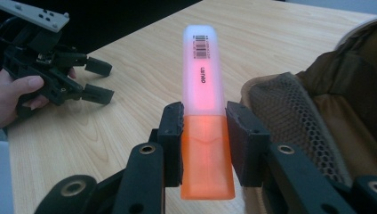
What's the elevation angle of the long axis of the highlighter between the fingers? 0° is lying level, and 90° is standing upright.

13 deg

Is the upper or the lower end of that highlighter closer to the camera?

lower

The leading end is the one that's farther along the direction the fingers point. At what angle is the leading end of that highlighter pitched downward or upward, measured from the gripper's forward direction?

up by 40 deg

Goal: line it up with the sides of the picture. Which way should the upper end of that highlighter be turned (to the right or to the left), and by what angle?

turn it right by 1 deg

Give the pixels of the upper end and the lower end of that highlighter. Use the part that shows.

[201, 24] and [206, 199]

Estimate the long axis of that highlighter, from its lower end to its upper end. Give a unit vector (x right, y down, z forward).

(0.02, -0.85, 0.52)

